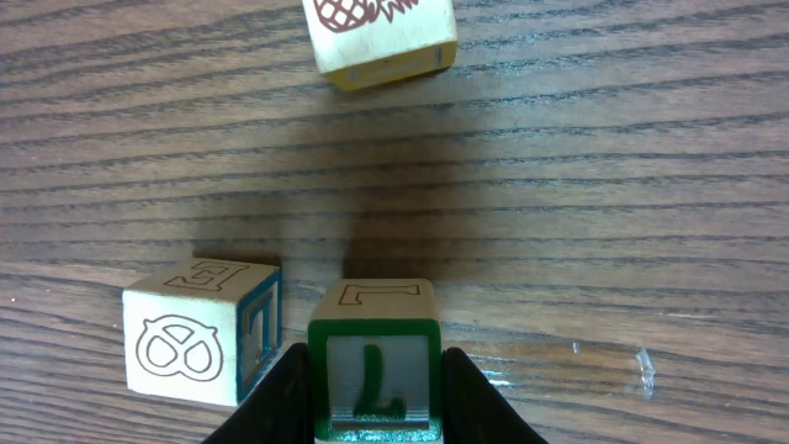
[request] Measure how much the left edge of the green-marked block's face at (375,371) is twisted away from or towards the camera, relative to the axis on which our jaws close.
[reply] Away by 2 degrees.
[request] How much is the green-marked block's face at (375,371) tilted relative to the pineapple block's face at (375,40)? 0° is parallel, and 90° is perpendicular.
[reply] 21 degrees.
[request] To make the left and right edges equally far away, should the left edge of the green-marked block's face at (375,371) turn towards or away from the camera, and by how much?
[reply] Turn it towards the camera by 5 degrees.
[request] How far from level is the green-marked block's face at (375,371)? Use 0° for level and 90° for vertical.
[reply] 18 degrees.
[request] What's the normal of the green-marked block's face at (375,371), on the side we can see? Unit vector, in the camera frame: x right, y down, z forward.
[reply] x=-0.03, y=-0.12, z=-0.99
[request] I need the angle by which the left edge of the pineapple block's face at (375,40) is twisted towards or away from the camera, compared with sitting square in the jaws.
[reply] Away by 5 degrees.
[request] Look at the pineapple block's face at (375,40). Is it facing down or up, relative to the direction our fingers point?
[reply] Up.
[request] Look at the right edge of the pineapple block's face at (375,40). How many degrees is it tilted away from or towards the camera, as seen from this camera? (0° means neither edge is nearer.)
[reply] Towards by 7 degrees.
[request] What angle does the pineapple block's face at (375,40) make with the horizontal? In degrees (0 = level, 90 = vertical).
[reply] 3 degrees.
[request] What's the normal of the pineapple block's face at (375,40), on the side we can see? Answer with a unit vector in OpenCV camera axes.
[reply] x=-0.08, y=0.24, z=-0.97
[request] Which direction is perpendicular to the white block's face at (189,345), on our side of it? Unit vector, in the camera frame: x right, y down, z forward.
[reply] x=-0.08, y=0.16, z=-0.98
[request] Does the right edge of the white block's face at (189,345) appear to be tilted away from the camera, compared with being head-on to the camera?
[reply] No.
